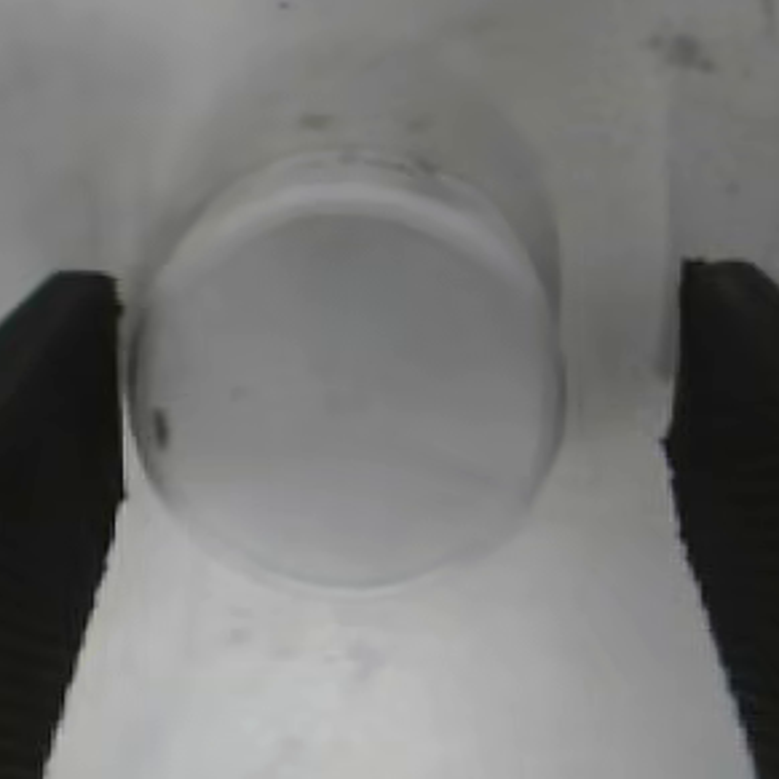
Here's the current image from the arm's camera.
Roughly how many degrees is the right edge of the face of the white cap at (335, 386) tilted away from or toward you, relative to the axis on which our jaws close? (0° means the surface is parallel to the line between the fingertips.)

4 deg toward

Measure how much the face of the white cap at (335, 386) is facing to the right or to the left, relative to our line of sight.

6 deg left

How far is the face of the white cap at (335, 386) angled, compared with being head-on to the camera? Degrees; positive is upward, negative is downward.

-25

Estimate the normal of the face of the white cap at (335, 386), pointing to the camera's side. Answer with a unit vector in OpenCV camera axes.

x=-0.06, y=0.42, z=-0.91

